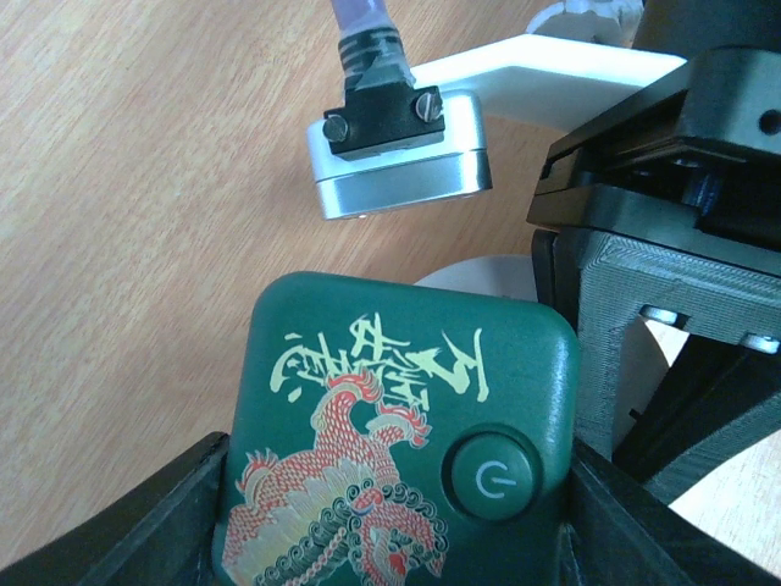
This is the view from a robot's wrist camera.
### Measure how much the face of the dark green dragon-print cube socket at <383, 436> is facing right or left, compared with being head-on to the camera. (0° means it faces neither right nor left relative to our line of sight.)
left by 5°

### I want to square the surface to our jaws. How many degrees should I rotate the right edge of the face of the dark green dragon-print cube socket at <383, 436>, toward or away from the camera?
turn it away from the camera by 4°

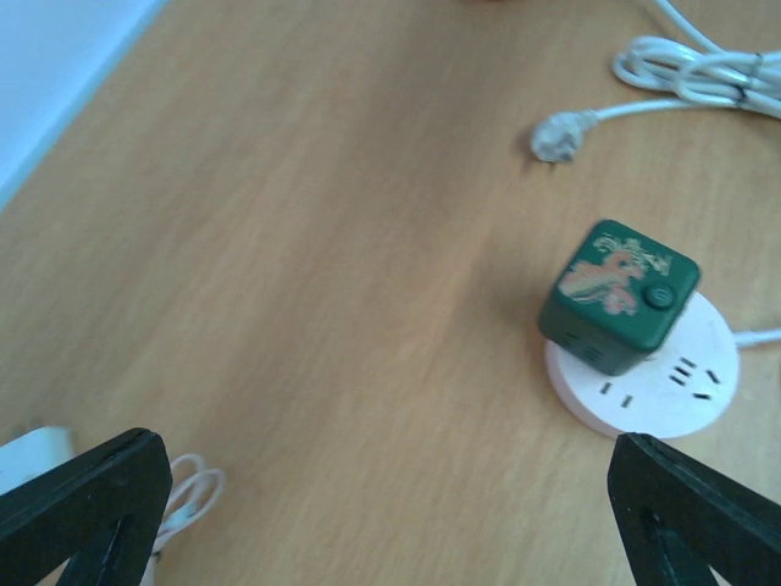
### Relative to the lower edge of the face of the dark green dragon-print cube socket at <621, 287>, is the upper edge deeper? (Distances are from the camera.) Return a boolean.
true

